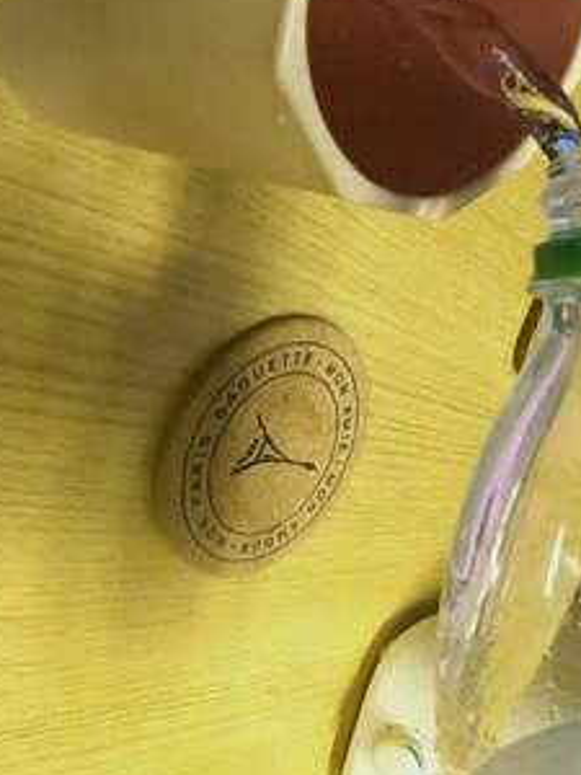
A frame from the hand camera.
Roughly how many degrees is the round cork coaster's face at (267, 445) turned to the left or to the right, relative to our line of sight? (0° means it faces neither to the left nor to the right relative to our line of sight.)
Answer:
48 degrees right
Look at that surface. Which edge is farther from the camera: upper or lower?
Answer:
lower
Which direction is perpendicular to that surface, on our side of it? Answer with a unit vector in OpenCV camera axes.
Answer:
x=0.73, y=0.23, z=-0.65
